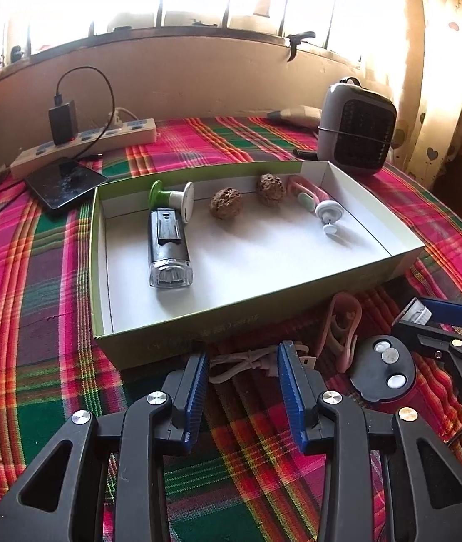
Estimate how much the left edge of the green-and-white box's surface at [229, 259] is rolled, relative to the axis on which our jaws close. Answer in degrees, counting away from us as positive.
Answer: -6
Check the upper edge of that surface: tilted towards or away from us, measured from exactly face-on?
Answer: Away from us.
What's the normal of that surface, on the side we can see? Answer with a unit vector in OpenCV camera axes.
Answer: (0.08, -0.67, -0.74)
